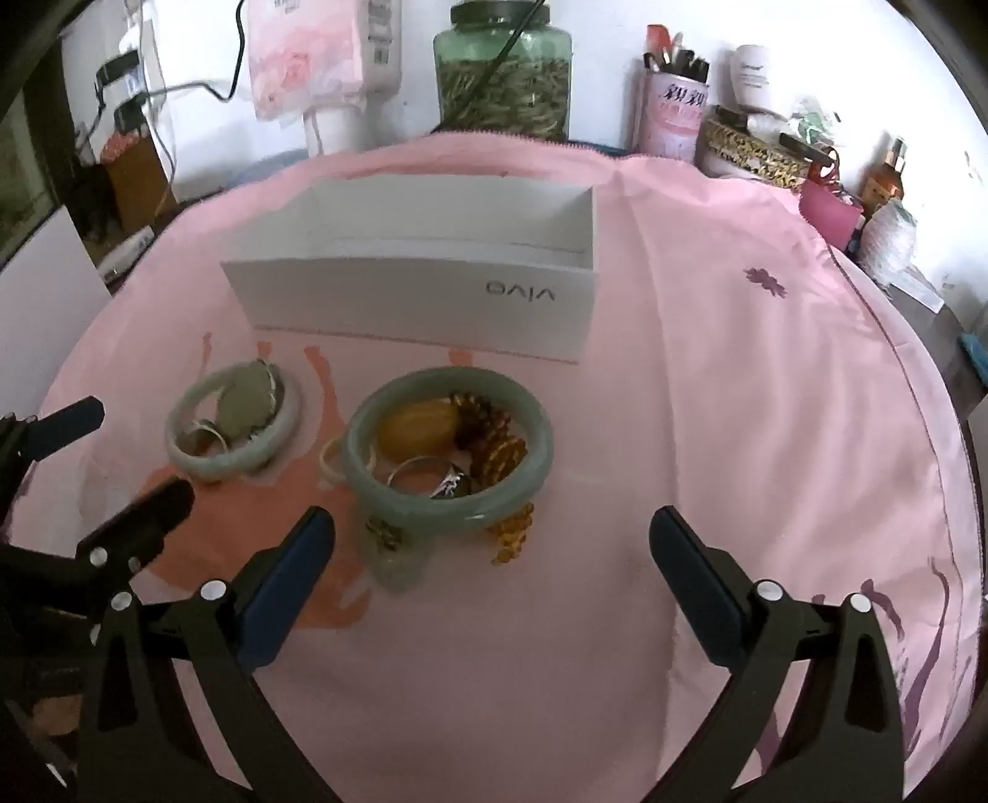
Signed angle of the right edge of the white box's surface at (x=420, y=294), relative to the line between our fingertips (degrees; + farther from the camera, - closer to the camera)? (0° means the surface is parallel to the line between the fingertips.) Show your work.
Normal (right, down, forward): [-0.20, 0.78, -0.59]
Line between the fingertips: [1.00, 0.00, 0.01]
Result: -12
